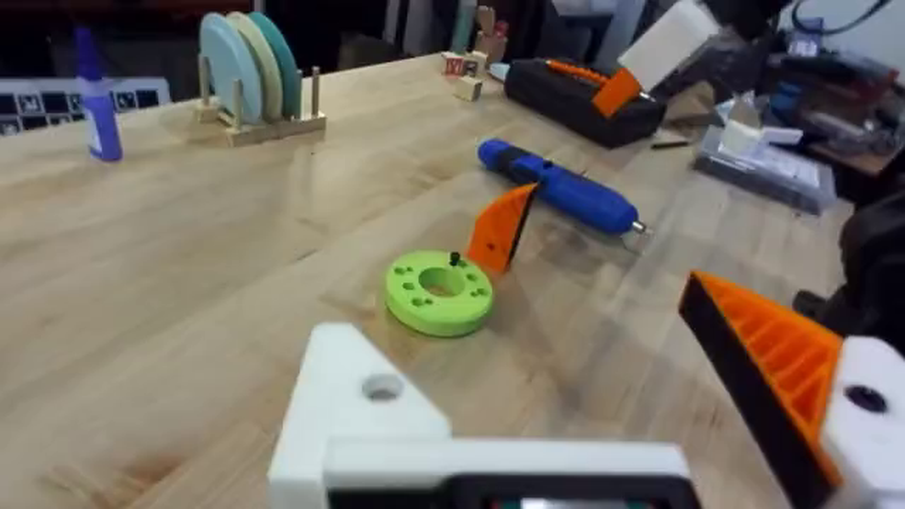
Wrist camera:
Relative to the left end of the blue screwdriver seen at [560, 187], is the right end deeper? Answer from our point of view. no
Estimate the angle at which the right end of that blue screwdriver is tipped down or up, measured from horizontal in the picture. down by 28°
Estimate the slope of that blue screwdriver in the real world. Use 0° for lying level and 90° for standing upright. 1°
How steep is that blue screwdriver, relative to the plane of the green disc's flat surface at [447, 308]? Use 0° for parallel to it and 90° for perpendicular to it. 1°
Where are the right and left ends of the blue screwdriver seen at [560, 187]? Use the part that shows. [644, 231] and [481, 144]
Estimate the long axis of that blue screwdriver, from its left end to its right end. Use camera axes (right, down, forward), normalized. [0.72, 0.50, -0.47]
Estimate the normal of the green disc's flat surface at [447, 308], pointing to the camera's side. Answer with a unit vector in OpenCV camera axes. [0.20, -0.79, -0.58]
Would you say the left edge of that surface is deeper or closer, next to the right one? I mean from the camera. closer
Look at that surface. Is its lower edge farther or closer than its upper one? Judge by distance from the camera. closer
